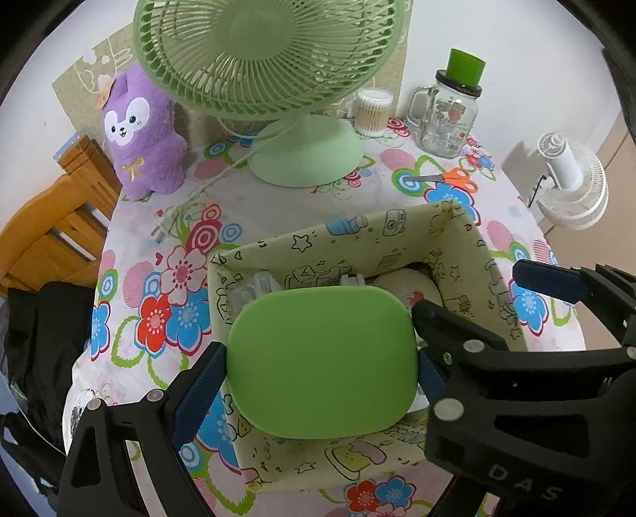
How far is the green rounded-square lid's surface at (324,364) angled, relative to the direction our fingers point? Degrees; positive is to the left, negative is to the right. 3
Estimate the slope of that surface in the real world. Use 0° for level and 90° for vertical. 8°
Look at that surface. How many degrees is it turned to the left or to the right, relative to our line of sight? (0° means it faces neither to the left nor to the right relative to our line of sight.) 1° to the left
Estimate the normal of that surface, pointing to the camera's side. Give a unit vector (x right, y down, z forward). x=-0.04, y=-0.34, z=-0.94
